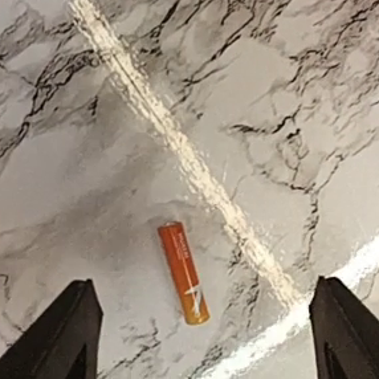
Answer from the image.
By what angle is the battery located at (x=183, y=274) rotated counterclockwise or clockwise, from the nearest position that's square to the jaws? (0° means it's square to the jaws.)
CCW by 18°
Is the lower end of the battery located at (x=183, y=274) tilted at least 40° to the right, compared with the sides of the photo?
no
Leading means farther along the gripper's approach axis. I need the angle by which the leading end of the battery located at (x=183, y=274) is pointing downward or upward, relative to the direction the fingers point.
up by 55°
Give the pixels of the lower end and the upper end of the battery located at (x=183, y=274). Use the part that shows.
(x=199, y=324) and (x=168, y=223)
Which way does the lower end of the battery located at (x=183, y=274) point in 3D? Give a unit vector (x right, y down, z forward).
[0.27, 0.96, 0.05]
